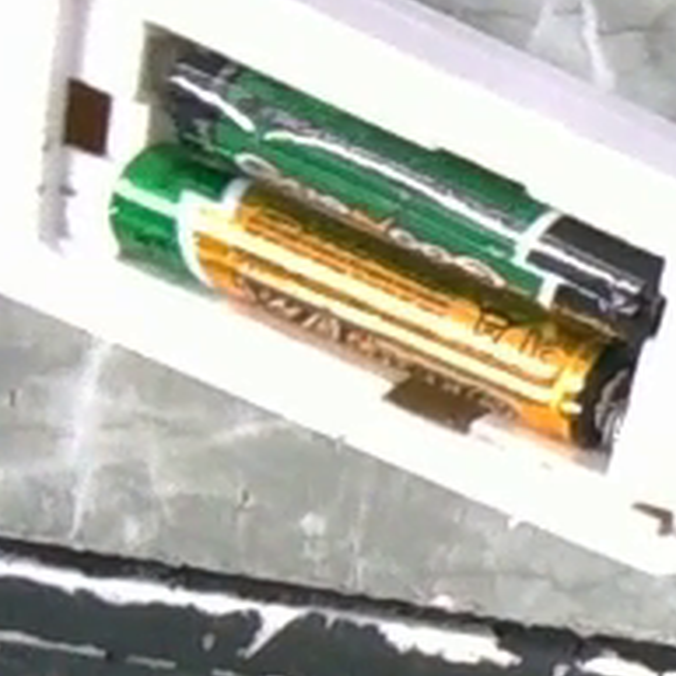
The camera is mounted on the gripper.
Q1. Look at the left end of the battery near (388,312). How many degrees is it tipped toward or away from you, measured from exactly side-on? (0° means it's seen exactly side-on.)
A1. away by 24 degrees

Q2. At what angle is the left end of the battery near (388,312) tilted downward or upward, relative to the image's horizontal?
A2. up by 24 degrees

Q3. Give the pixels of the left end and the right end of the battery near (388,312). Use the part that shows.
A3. (112,191) and (622,415)

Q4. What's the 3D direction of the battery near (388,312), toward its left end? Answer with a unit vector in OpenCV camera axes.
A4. (-0.83, -0.37, 0.42)

